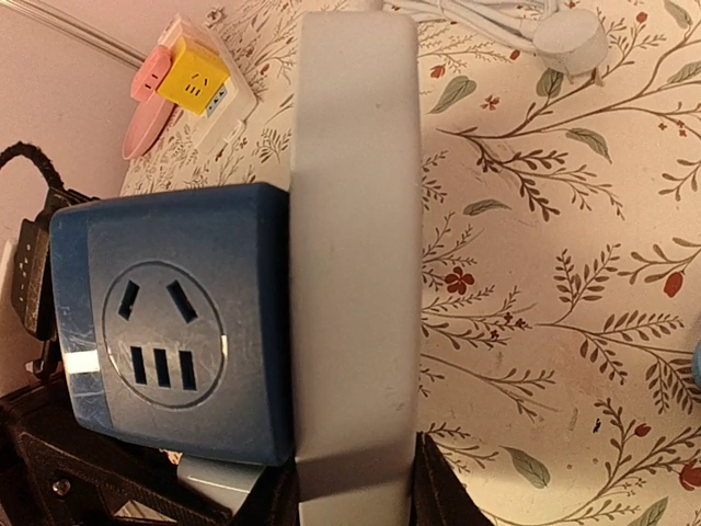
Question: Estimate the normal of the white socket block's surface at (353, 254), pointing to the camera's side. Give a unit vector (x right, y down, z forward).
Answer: x=-0.03, y=0.02, z=-1.00

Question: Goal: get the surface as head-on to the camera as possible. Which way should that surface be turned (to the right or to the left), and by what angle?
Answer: Turn it 1 degree to the right

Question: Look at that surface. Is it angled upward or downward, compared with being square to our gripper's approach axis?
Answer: Upward

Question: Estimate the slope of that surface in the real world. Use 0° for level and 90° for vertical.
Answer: 40 degrees

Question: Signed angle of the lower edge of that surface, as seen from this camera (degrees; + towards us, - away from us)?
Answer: 0

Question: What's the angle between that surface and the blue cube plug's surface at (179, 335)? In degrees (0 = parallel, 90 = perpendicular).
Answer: 3 degrees

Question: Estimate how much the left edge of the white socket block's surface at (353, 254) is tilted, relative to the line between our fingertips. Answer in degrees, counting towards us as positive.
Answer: -1

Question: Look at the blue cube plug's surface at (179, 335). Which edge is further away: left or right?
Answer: The left edge

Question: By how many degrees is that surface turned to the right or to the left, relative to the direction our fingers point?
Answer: 4 degrees to the left

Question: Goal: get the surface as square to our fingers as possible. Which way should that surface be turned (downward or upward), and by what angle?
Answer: Turn it 23 degrees downward

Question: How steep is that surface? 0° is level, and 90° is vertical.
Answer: 38 degrees

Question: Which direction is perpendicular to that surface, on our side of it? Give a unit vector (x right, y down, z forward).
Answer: x=-0.08, y=0.05, z=-1.00

